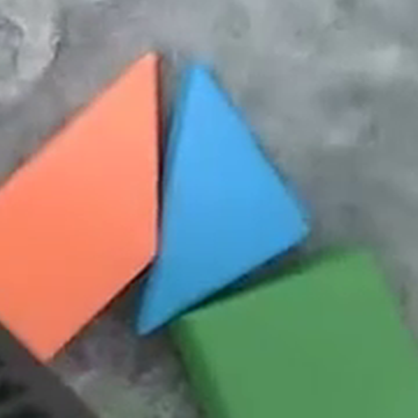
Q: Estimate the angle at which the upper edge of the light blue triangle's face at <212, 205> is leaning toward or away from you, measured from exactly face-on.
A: away by 2°
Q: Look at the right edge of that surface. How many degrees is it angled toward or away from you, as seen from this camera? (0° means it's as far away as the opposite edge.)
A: away by 19°
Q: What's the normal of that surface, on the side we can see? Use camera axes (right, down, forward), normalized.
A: x=0.33, y=-0.02, z=-0.94
